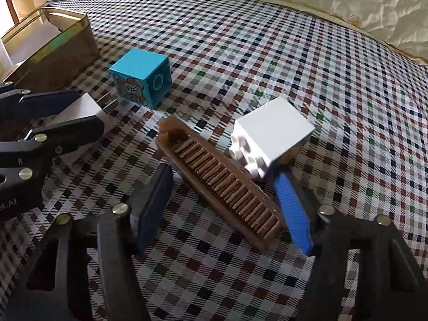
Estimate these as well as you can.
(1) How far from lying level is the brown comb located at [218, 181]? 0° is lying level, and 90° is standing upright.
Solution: 0 deg
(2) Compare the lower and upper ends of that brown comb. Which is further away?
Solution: Upper
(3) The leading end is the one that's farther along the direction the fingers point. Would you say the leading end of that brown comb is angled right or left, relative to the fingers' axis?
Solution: Left
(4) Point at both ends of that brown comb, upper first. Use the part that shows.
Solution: [161, 119] and [278, 238]
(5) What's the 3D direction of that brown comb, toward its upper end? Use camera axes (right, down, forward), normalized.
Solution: (-0.66, -0.67, 0.32)
